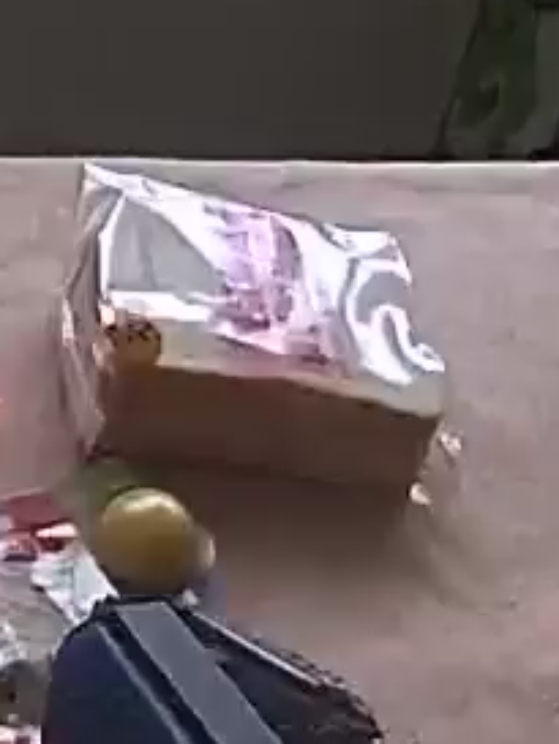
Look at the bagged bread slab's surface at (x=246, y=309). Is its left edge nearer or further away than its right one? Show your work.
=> Normal (right, down, forward): x=0.41, y=-0.66, z=-0.63
Result: nearer
